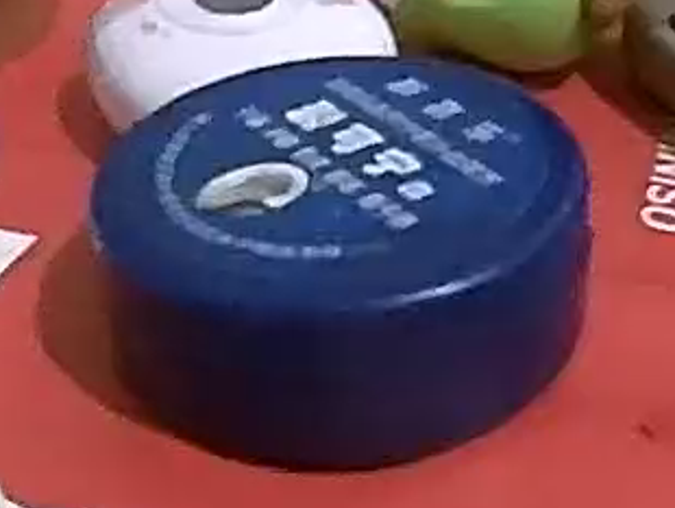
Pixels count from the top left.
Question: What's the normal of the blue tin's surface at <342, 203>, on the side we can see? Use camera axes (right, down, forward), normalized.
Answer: (-0.08, -0.82, -0.57)

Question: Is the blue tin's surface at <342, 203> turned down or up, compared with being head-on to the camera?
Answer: Up

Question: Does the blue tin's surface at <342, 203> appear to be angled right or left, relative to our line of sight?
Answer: Left

